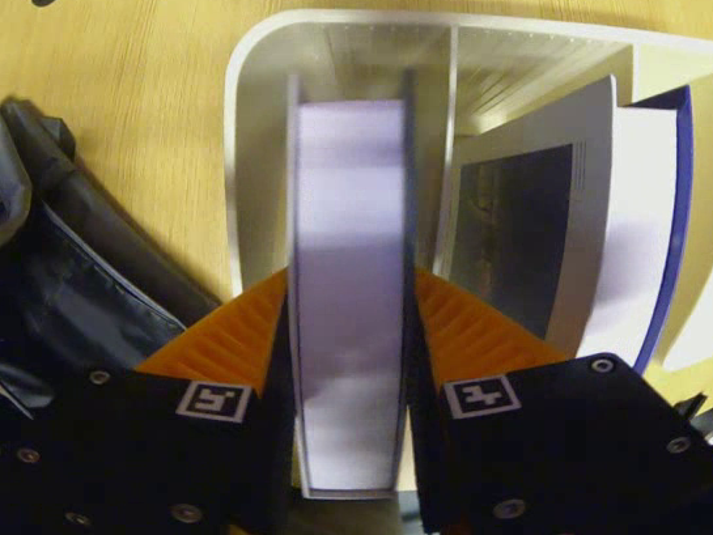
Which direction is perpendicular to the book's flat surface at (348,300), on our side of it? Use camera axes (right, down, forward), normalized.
(0.05, 0.16, -0.99)
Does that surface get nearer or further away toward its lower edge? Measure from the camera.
further away
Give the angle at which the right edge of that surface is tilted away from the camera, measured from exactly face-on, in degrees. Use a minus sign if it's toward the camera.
2
